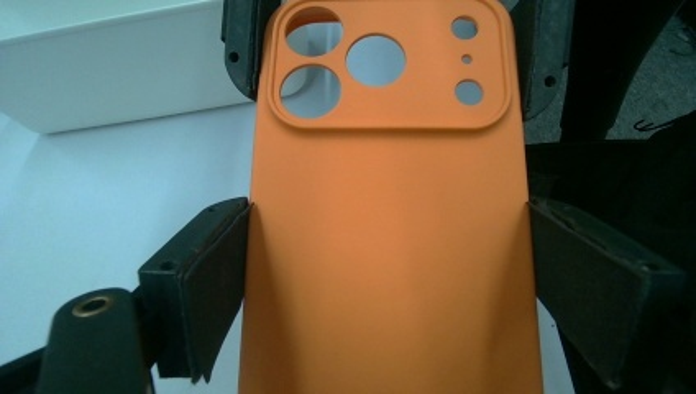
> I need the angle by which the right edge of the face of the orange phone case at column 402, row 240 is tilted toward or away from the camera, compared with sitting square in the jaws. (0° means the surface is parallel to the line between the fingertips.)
2 degrees toward.
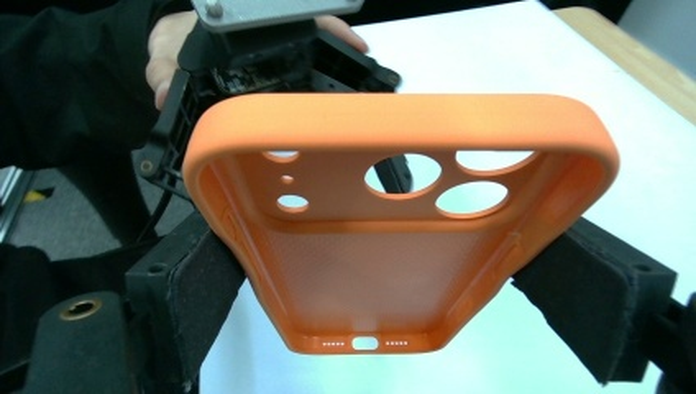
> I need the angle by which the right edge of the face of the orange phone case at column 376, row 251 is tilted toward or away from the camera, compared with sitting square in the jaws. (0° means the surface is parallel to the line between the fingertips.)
0 degrees.
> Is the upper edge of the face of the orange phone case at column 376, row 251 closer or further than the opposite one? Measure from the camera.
Closer.
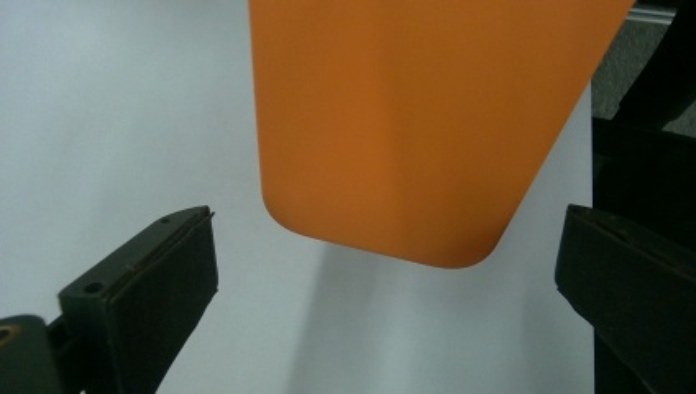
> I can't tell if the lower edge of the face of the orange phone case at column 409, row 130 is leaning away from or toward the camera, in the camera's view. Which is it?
Away.
